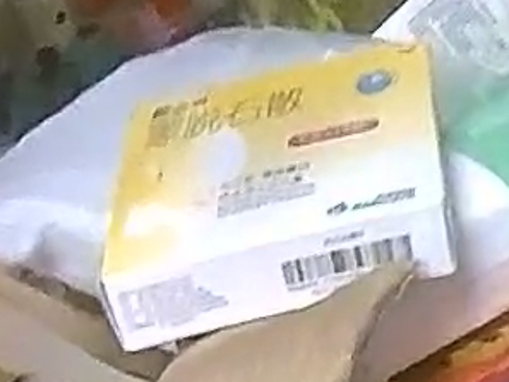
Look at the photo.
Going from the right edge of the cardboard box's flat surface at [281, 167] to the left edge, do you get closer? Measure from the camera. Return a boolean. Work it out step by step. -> Normal (right, down, forward): [-0.24, -0.80, -0.55]
Result: false
